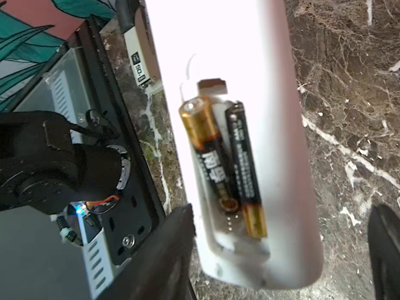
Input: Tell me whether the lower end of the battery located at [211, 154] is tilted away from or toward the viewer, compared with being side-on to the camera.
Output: away
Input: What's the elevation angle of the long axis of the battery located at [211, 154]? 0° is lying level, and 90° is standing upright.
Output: 43 deg
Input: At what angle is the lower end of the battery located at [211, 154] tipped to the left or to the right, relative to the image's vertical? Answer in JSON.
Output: {"direction": "right", "degrees": 21}
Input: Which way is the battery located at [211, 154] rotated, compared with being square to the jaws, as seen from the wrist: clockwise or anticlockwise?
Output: anticlockwise
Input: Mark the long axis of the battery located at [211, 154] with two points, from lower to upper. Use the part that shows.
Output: [234, 213] and [190, 99]
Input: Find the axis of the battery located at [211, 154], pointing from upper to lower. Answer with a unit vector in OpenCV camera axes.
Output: [0.37, 0.80, 0.47]
